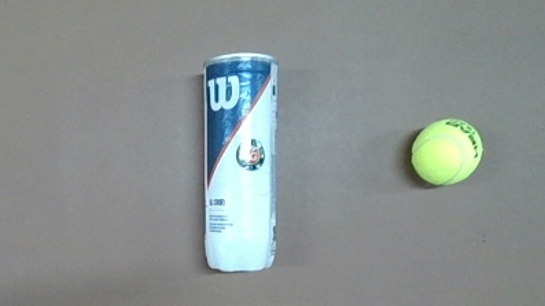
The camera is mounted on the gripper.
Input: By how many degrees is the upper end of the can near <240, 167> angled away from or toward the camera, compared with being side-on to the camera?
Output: 3 degrees away from the camera.
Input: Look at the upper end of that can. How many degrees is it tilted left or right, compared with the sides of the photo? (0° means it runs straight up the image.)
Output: 0 degrees.
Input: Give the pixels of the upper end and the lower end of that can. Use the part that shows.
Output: <241, 53> and <239, 271>
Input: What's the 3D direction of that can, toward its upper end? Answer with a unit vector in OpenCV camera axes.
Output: x=0.00, y=-1.00, z=0.07
